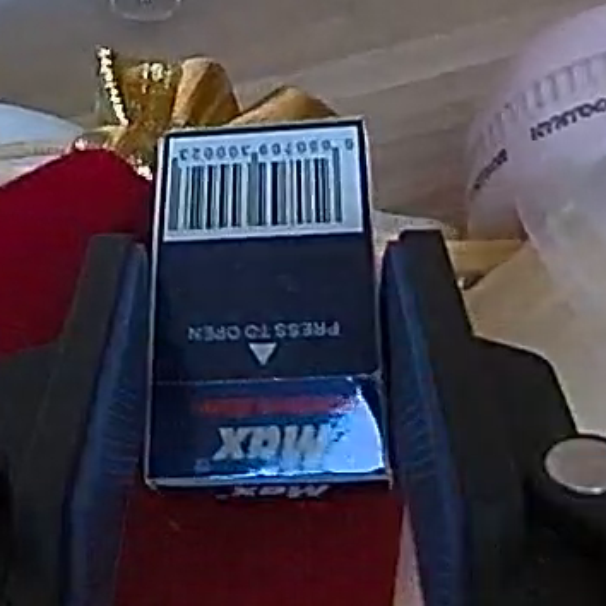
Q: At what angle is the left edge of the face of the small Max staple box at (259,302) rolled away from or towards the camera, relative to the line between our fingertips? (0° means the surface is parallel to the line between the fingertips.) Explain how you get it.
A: Normal (right, down, forward): (-0.09, -0.36, -0.93)
Line between the fingertips: (1.00, 0.00, 0.04)
Result: away by 7 degrees
